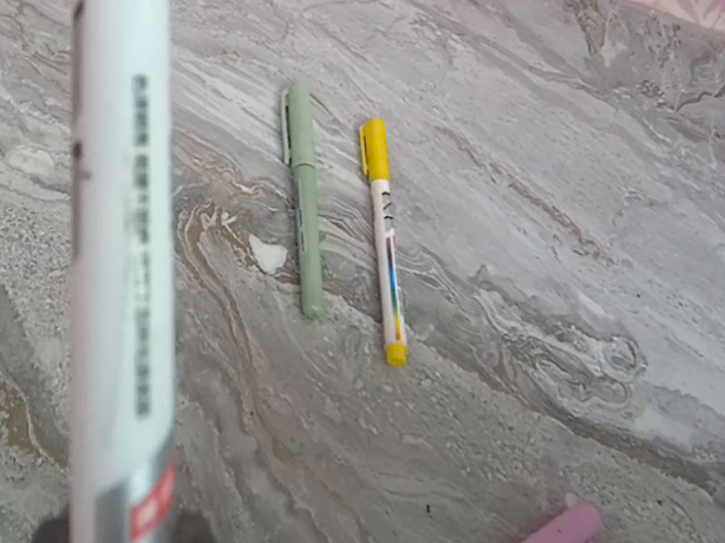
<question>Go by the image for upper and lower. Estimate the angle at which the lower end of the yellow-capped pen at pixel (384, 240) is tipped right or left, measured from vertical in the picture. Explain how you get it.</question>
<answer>Ends: lower (397, 366); upper (372, 119)
Result: 6 degrees right</answer>
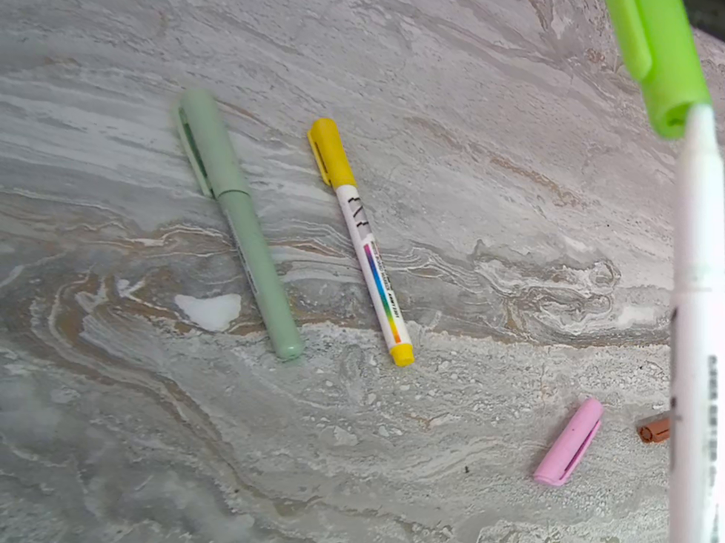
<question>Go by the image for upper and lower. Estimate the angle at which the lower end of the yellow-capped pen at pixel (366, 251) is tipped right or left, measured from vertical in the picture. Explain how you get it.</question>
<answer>Ends: lower (408, 364); upper (318, 119)
Result: 20 degrees right</answer>
